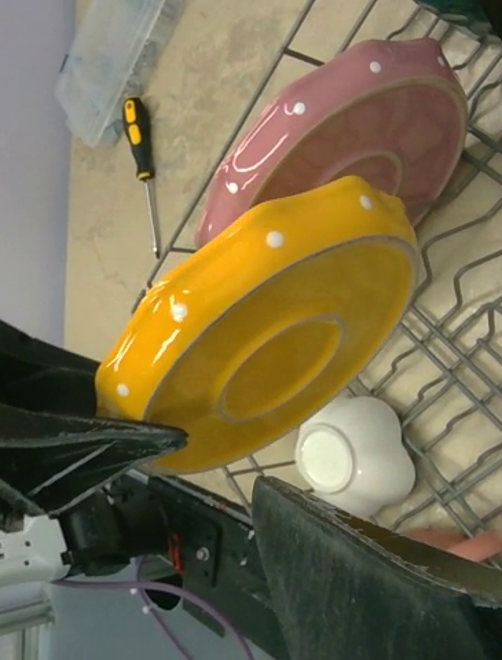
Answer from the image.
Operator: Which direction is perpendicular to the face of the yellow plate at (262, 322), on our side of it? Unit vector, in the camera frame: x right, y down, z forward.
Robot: [0.57, 0.64, -0.51]
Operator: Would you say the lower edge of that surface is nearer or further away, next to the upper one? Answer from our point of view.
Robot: further away
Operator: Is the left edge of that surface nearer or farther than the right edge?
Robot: nearer
